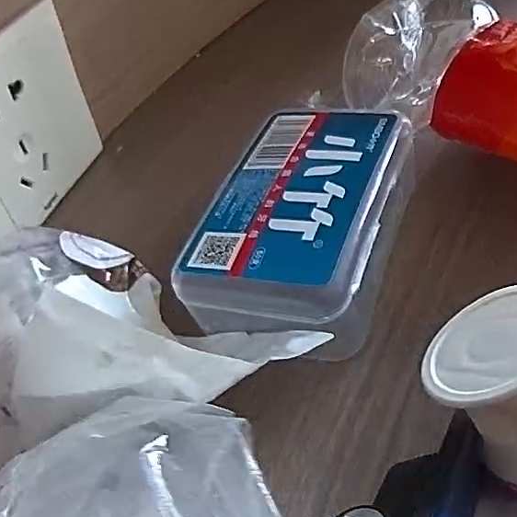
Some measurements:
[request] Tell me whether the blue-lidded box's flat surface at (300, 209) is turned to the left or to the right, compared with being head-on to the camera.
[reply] Left.
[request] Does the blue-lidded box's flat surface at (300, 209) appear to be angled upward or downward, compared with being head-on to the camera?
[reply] Up.
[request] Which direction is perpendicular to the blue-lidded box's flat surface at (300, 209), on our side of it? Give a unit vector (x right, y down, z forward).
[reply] [-0.30, -0.64, -0.71]
